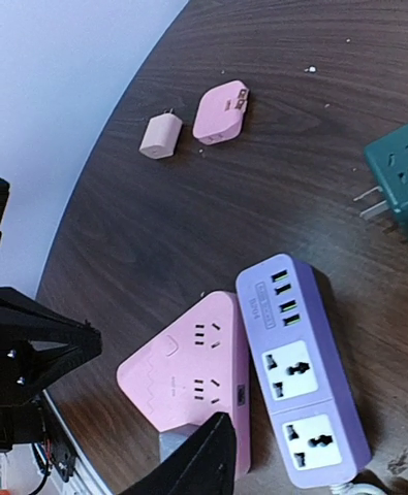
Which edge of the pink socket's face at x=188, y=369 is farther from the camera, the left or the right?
left
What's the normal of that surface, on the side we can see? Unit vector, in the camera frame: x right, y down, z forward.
(-0.50, -0.26, -0.83)
